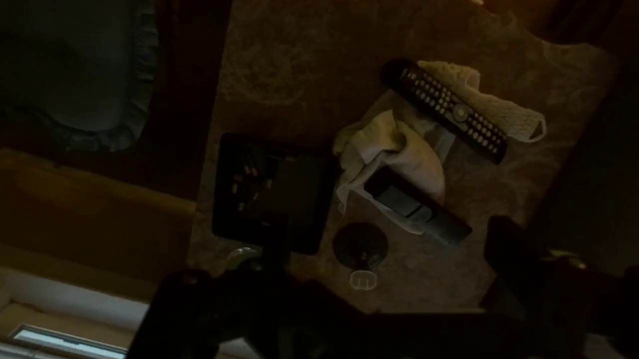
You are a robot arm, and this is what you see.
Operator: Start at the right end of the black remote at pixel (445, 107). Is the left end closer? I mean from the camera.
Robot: yes
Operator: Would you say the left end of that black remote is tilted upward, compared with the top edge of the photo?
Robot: yes
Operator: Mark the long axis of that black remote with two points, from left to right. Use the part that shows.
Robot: (386, 62) and (507, 154)
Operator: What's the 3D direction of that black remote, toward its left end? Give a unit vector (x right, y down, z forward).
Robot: [-0.82, -0.52, -0.23]
